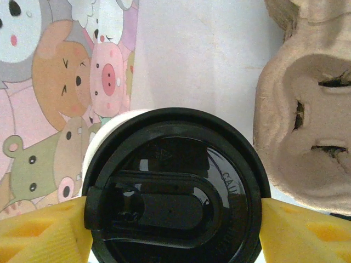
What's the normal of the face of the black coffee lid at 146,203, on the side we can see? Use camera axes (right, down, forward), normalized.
(0.01, -0.08, -1.00)

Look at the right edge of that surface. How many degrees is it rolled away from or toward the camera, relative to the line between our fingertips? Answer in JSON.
{"direction": "away", "degrees": 1}

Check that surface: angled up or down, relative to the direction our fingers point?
up

